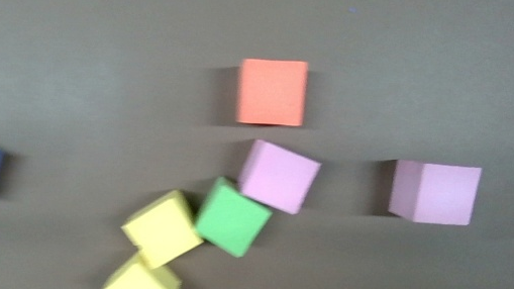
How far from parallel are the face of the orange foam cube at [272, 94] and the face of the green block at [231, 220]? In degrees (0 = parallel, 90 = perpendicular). 1°.
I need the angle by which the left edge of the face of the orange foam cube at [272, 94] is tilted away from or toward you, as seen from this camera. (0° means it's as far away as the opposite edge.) 8° toward.
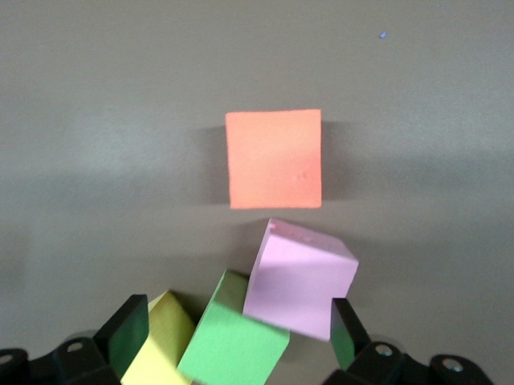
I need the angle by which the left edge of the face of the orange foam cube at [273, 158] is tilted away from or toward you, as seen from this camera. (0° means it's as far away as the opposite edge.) 1° away.
